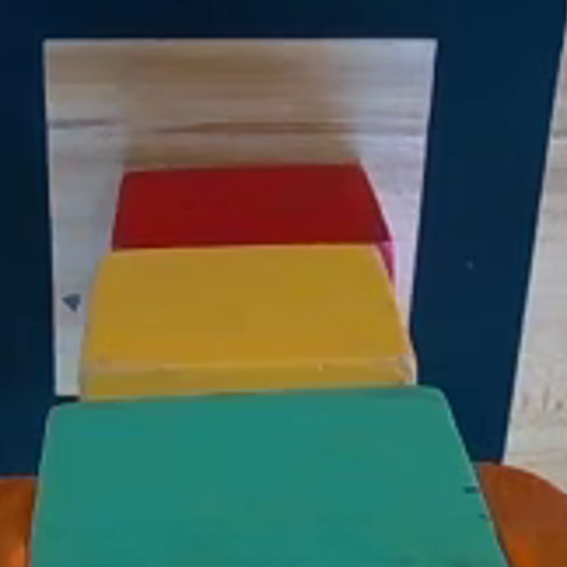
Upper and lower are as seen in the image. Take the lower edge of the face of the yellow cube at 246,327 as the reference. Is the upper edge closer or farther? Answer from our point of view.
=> farther
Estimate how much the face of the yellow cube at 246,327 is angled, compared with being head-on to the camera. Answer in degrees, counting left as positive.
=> -2
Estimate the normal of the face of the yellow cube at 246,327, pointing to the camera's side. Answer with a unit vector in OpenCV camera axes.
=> x=0.03, y=-0.90, z=-0.44
